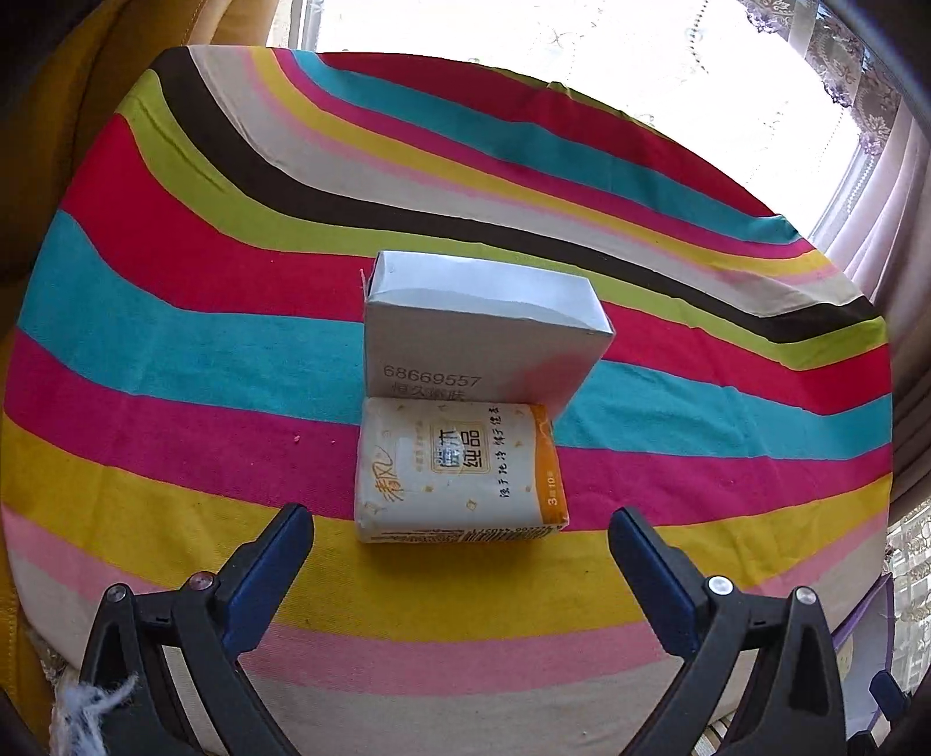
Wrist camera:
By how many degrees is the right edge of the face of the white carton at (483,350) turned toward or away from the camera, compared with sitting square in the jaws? away from the camera by 2 degrees
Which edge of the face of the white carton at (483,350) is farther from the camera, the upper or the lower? the lower edge
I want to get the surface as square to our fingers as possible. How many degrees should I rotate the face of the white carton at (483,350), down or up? turn it up by 34 degrees
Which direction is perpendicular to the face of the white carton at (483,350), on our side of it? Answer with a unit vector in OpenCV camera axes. x=0.05, y=0.71, z=-0.70
